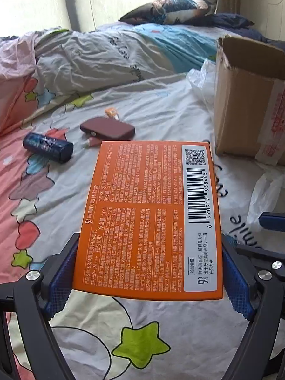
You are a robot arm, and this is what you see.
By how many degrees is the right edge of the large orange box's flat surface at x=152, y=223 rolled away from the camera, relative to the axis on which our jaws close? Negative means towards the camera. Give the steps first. Normal (right, down, forward): [-0.08, -0.50, -0.86]
Line between the fingertips: [1.00, 0.01, -0.02]
Result: -4
